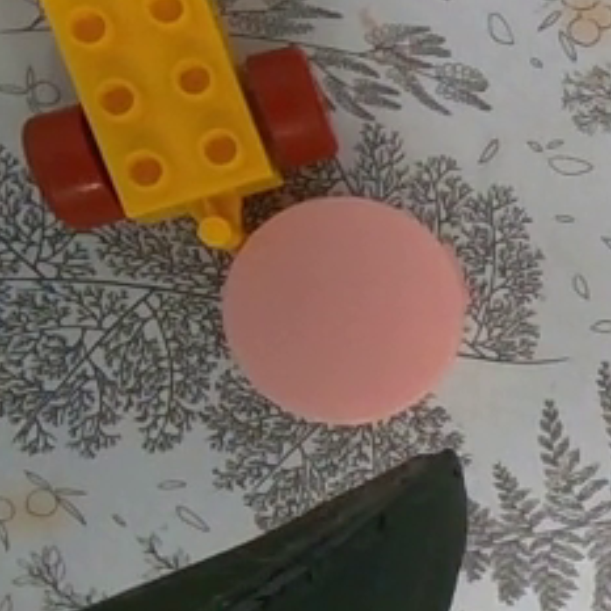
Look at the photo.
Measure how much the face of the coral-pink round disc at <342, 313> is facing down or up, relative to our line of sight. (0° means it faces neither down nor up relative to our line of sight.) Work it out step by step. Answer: Normal (right, down, forward): [-0.12, -0.02, -0.99]
Result: 1° up
